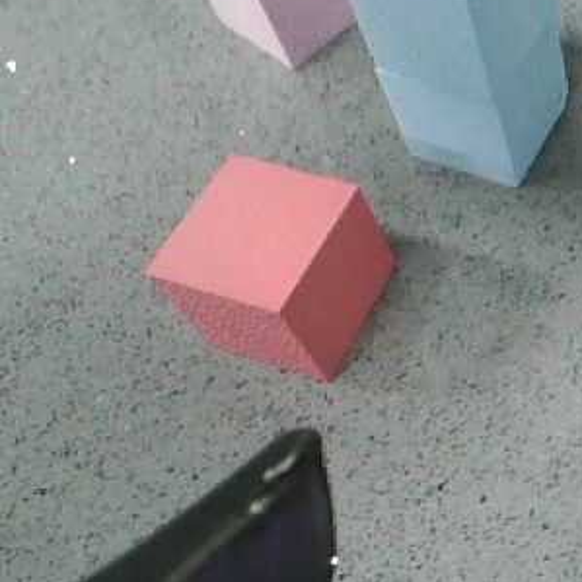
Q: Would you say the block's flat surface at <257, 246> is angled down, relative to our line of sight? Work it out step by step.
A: Normal (right, down, forward): (-0.33, -0.51, -0.80)
Result: No.
